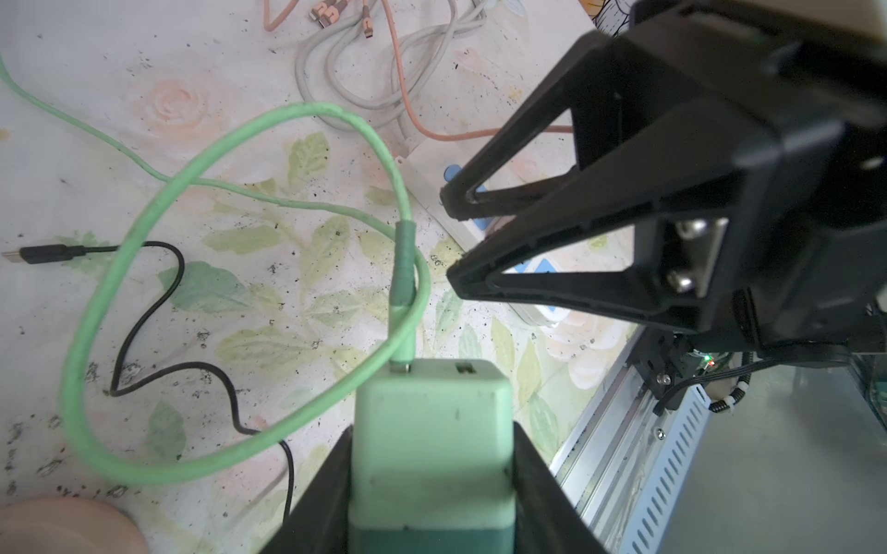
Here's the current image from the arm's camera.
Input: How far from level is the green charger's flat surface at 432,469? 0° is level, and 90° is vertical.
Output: 23 deg
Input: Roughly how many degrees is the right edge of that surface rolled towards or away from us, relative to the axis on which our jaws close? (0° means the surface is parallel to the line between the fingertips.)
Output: 1 deg away
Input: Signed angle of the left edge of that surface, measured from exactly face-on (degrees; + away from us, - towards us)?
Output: -2
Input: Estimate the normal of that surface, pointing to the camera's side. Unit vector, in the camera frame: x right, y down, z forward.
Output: [0.07, -0.06, -1.00]
